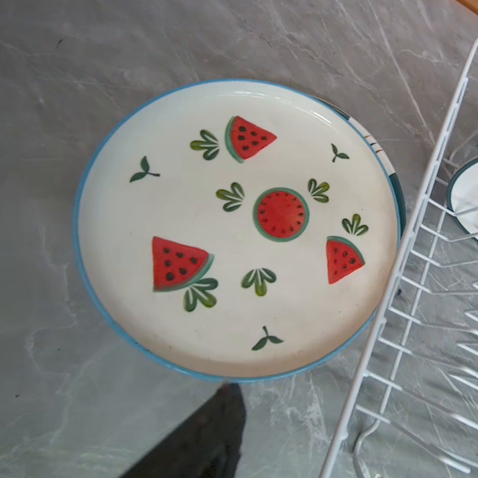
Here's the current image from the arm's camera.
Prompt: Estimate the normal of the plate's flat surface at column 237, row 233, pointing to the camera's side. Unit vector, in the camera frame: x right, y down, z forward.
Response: (0.05, -0.27, -0.96)

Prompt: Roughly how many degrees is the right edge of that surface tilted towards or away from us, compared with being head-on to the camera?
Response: Away by 3 deg

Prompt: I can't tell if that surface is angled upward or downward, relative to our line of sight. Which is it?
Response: Up

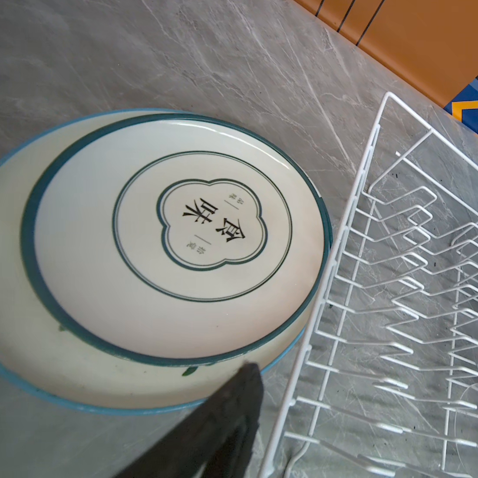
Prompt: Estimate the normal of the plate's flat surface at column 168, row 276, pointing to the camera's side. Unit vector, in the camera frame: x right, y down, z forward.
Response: (0.21, -0.34, -0.92)

